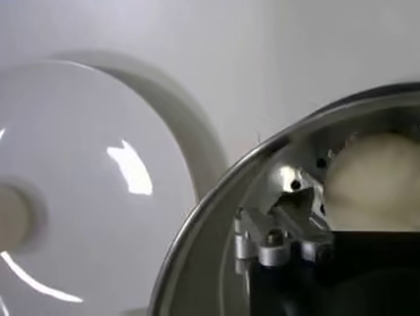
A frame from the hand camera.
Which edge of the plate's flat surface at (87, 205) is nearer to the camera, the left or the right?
The right edge
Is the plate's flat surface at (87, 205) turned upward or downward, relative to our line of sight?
Downward
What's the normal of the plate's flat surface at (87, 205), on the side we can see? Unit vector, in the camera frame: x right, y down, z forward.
[-0.47, 0.22, -0.85]
